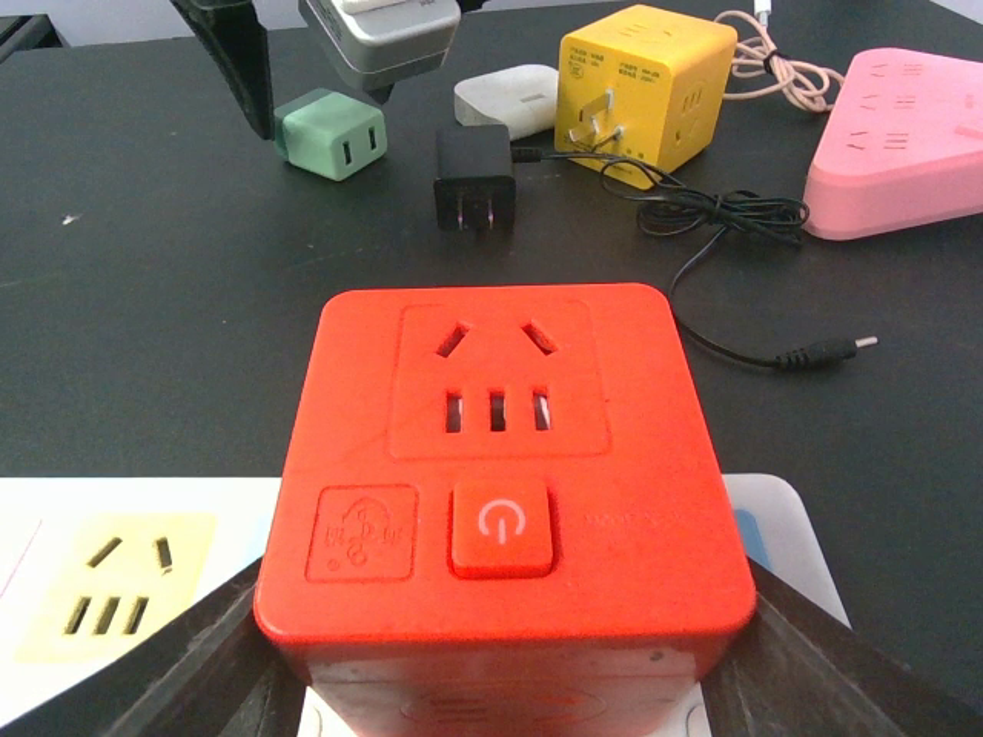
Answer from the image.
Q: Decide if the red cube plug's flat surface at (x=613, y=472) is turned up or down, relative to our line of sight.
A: Up.
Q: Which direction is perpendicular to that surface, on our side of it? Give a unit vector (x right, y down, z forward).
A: (-0.02, -0.67, -0.75)
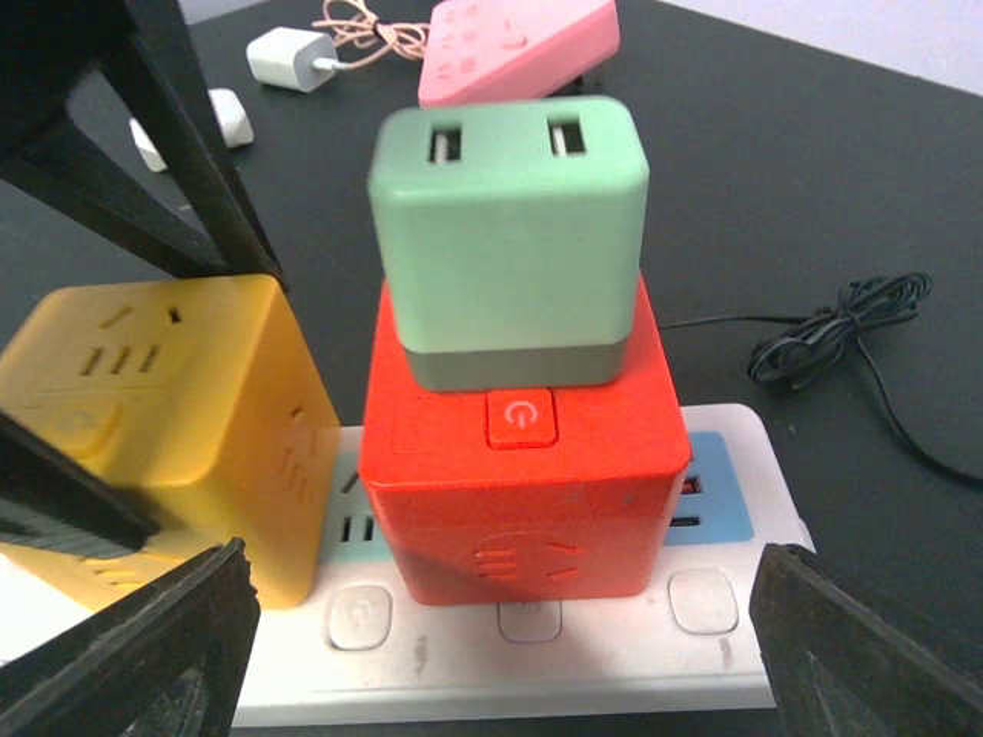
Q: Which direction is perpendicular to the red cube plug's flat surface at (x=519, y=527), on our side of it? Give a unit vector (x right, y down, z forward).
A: (0.03, 0.74, -0.67)
